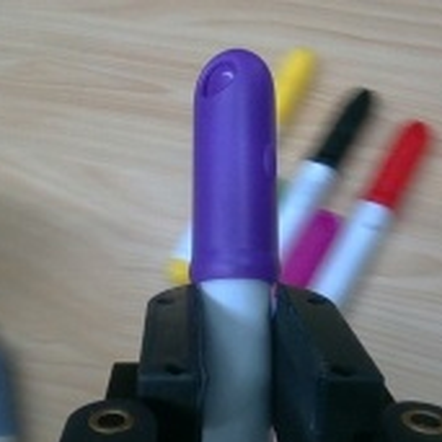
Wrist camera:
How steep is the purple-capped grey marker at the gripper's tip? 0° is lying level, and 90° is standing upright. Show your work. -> Ends: lower 233,283; upper 236,50
Axis, upper to lower (right, down, forward): [-0.01, 0.95, -0.30]
Up: [-0.22, -0.47, -0.85]
Result: 11 degrees
